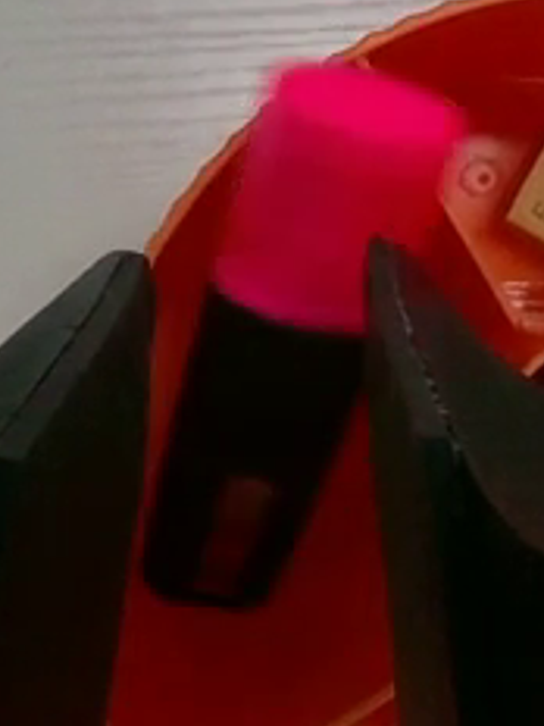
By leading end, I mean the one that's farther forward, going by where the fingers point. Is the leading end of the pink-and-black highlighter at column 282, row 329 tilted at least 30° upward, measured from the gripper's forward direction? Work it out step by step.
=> Ends: upper column 357, row 68; lower column 203, row 608
Axis, lower to upper (right, down, forward): [0.26, -0.89, -0.38]
Fingers: [0.01, -0.88, 0.48]
Result: Yes
